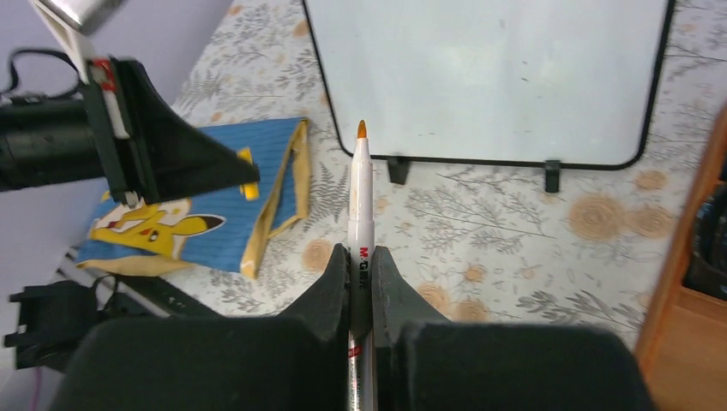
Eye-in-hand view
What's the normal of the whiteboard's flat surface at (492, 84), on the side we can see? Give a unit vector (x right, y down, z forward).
[-0.48, 0.52, -0.71]
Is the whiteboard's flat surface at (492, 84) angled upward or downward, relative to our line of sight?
down
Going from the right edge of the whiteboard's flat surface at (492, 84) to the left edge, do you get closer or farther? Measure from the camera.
farther
